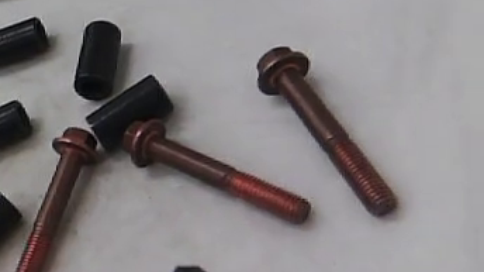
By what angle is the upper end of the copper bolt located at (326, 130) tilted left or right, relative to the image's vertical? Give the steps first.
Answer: Ends: upper (268, 52); lower (388, 213)
Result: 37° left
